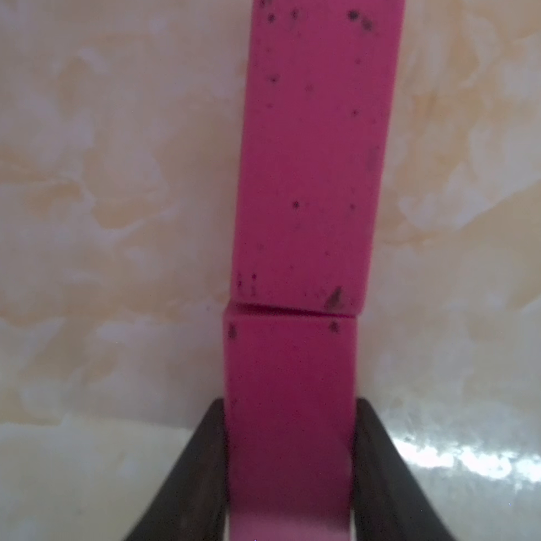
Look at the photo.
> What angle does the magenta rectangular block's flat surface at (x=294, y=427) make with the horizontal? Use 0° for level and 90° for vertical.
2°
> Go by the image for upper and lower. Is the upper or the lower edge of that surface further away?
lower
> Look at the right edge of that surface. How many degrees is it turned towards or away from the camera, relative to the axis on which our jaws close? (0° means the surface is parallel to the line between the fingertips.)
0°
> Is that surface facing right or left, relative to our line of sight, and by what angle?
0°
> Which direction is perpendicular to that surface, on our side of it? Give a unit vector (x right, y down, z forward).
x=-0.06, y=0.27, z=-0.96
